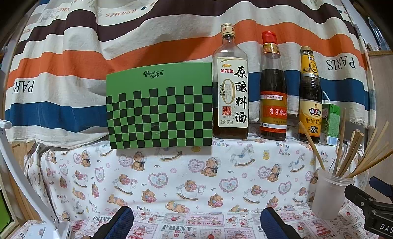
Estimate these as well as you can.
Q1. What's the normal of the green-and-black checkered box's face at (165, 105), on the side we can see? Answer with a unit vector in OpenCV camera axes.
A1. (0.02, 0.08, -1.00)

